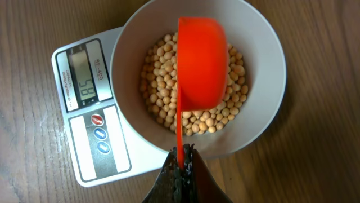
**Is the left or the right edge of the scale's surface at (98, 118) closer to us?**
Right

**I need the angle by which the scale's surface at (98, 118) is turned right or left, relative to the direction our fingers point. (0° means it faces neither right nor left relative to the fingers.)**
8° left

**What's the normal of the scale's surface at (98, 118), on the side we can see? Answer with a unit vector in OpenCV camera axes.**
x=-0.12, y=-0.07, z=-0.99

